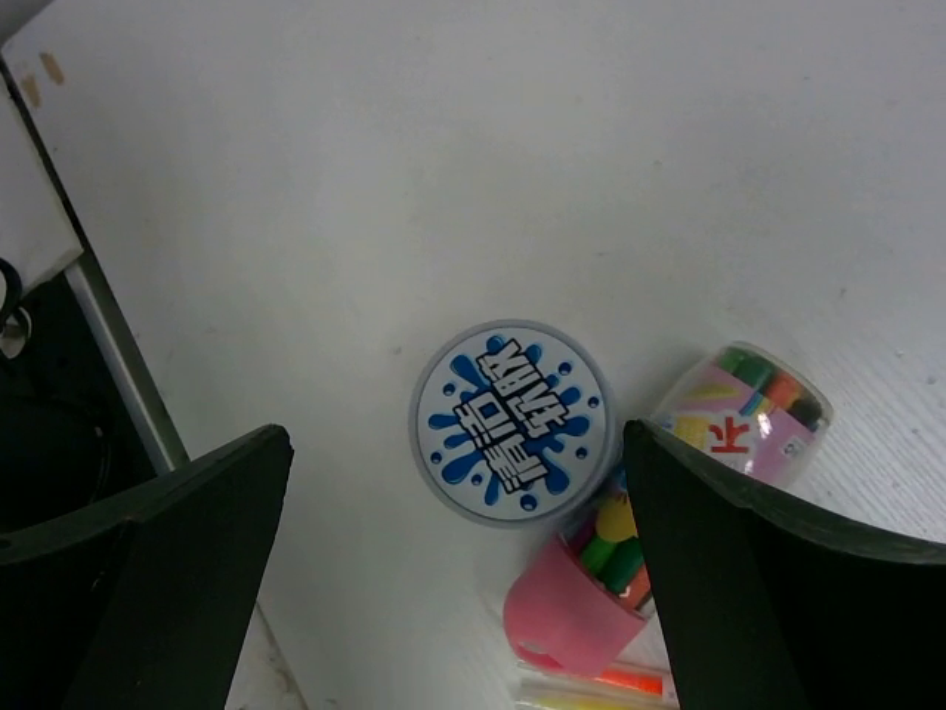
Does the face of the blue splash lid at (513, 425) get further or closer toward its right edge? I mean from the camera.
Closer.

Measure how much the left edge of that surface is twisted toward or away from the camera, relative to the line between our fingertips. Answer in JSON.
{"direction": "away", "degrees": 14}

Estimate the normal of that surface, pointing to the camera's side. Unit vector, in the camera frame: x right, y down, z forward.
x=-0.26, y=-0.18, z=-0.95

